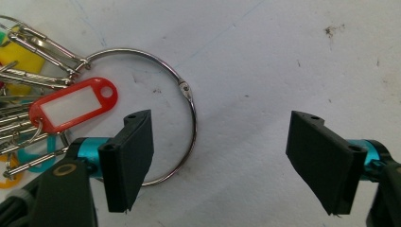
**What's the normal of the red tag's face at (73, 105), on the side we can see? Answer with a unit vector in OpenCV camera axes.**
[0.36, 0.18, -0.91]

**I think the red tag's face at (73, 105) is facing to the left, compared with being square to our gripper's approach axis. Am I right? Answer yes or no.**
no

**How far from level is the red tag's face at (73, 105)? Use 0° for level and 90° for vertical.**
20 deg

